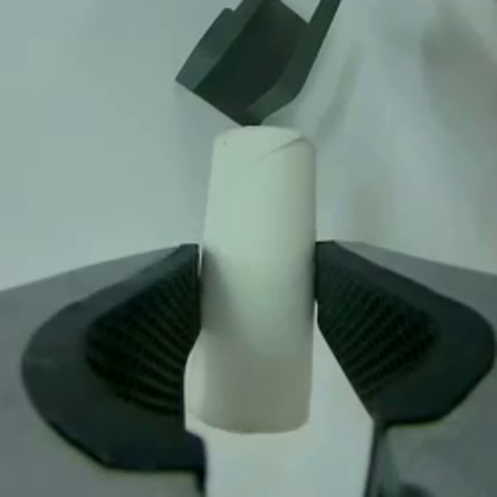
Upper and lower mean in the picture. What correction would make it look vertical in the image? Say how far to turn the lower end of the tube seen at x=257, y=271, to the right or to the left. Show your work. Ends: lower x=251, y=434; upper x=261, y=126
Result: Turn it right by 2°.
